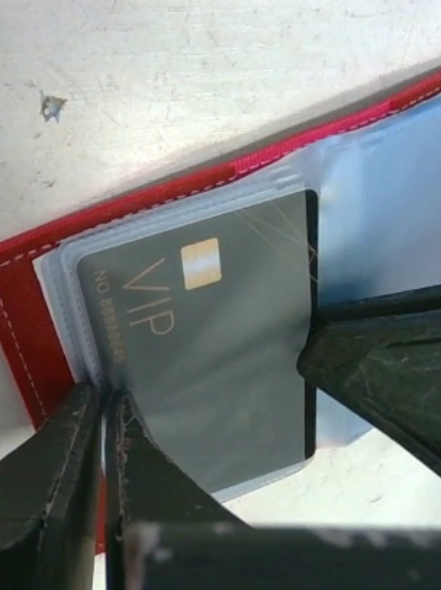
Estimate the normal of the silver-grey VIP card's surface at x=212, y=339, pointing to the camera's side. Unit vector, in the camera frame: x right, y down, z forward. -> x=0.51, y=0.39, z=-0.76
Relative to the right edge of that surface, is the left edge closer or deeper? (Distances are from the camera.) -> Closer
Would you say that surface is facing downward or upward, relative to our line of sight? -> Downward
